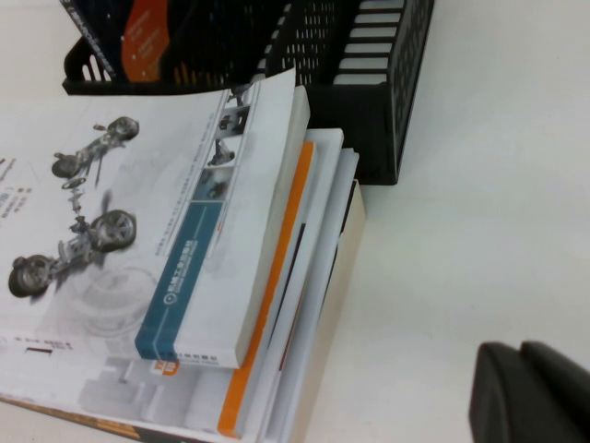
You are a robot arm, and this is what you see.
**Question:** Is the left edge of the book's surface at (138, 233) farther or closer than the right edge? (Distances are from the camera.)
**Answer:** Farther.

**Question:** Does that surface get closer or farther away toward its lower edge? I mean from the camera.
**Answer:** Closer.

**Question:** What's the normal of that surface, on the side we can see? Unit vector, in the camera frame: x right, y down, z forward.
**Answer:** x=-0.19, y=-0.62, z=-0.76

